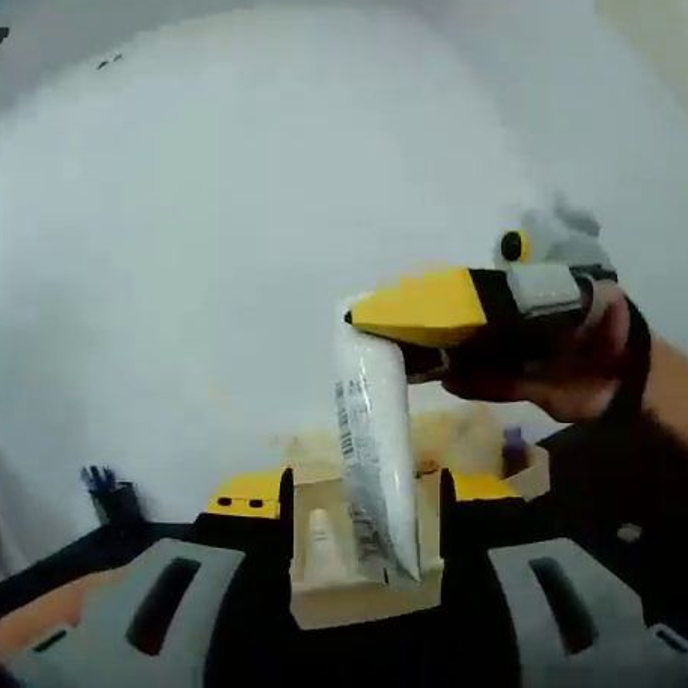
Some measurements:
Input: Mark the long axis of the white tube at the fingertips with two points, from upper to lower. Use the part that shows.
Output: column 357, row 299 and column 395, row 583
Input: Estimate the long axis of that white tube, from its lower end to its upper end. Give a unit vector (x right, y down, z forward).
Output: [-0.09, -0.88, 0.46]
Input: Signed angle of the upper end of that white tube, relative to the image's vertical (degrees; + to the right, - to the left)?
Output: -8
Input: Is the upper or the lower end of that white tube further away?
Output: upper
